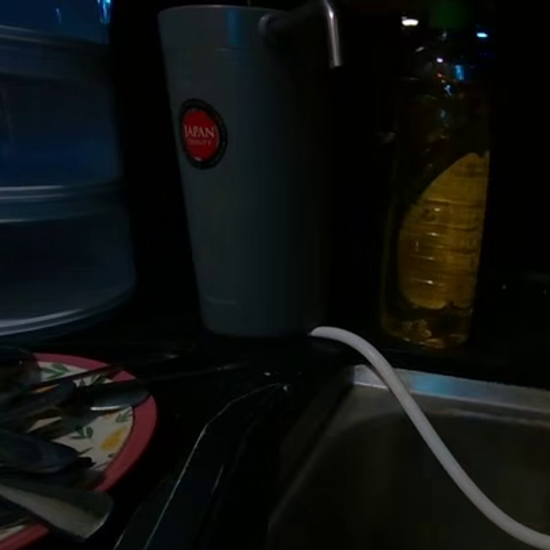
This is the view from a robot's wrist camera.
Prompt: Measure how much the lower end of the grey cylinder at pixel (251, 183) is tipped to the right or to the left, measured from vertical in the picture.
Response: to the right by 5 degrees

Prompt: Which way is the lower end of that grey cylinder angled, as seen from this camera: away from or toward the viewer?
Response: away from the viewer

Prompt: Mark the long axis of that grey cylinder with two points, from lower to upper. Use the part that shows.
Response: (266, 338) and (234, 6)

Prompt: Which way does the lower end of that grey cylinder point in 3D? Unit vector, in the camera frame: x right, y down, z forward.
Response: [0.07, 0.95, 0.29]

